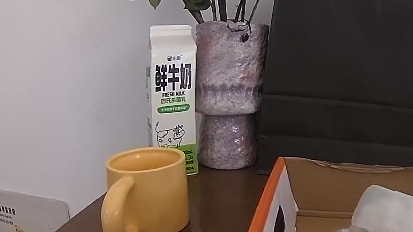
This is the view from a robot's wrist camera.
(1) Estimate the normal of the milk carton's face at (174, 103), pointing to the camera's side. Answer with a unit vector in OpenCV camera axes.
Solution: [0.29, 0.13, -0.95]
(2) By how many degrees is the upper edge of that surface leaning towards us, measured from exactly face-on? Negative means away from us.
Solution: 6
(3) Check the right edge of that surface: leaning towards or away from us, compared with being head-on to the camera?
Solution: Away
